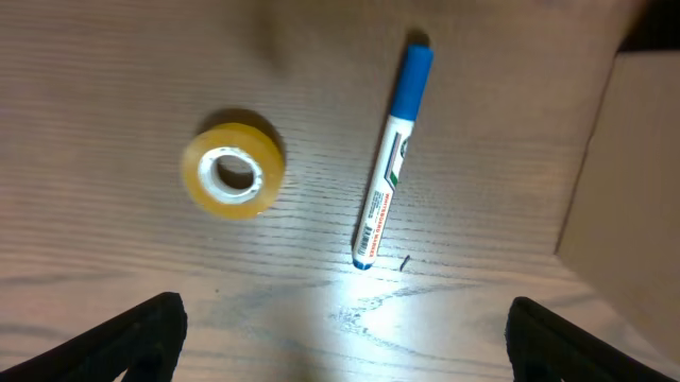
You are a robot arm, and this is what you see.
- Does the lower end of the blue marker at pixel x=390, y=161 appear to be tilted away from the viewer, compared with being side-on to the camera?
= yep
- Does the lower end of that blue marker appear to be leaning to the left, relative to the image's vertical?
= yep
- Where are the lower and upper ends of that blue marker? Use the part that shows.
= x=359, y=268 and x=423, y=46
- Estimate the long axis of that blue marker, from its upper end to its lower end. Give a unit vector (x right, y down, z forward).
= [-0.23, 0.92, 0.33]
